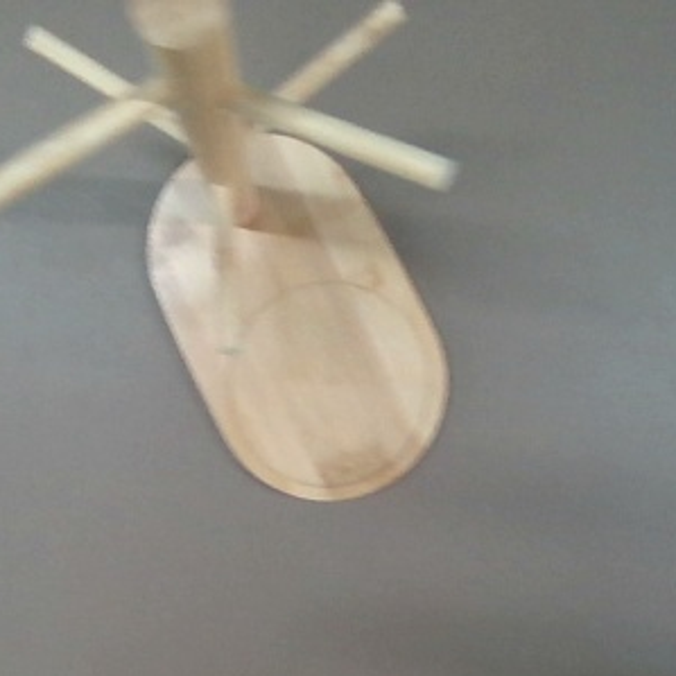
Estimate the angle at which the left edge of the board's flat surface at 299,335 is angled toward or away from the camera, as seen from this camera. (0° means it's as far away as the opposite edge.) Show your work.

Normal (right, down, forward): (0.06, -0.04, -1.00)
Result: 1 degree toward the camera

